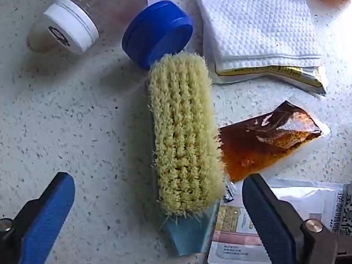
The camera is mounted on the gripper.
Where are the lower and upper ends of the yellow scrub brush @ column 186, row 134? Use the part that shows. column 194, row 216 and column 174, row 52
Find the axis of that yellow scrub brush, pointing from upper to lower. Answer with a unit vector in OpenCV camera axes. x=0.11, y=0.97, z=-0.20
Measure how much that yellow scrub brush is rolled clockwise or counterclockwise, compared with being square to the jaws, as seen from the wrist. 6° CCW
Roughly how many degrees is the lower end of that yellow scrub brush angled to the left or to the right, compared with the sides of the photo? 7° right
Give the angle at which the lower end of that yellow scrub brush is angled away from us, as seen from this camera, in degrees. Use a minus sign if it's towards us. -12
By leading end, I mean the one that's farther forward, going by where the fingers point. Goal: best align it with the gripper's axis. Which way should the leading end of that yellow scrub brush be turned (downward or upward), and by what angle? turn it 57° down
